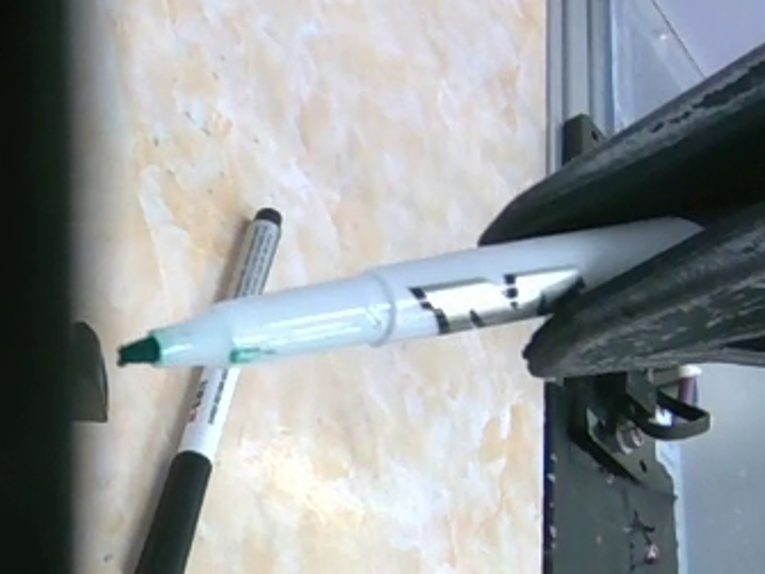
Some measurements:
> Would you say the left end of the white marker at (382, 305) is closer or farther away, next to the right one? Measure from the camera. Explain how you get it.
Ends: left (119, 360); right (699, 240)
Axis, right to left (right, down, forward): x=-0.87, y=0.16, z=-0.47
Result: closer
